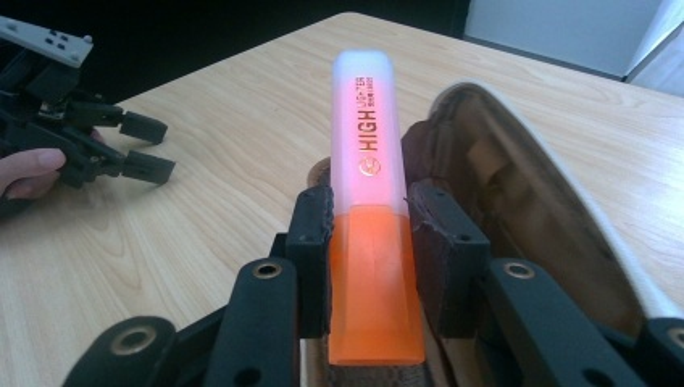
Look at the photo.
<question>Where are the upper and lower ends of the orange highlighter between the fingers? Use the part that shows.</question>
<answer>(362, 49) and (376, 365)</answer>
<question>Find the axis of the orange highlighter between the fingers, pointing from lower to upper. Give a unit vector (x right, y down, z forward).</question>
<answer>x=0.00, y=-0.87, z=0.50</answer>
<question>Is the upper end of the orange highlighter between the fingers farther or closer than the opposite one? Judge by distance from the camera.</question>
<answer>Farther.</answer>
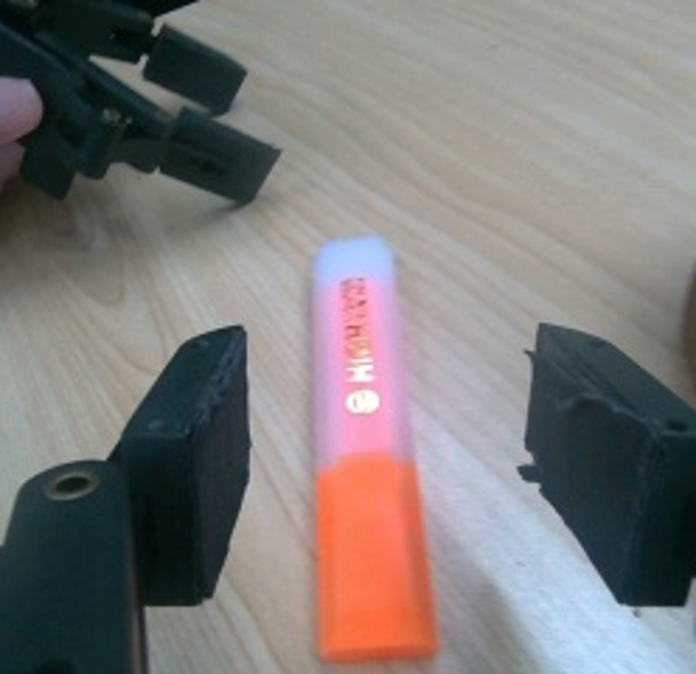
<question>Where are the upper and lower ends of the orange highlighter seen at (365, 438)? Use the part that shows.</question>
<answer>(349, 239) and (384, 658)</answer>
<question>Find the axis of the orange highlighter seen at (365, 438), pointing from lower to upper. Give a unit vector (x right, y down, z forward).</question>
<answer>x=-0.06, y=-0.77, z=0.63</answer>
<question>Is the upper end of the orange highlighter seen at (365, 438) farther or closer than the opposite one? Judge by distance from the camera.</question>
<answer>Farther.</answer>
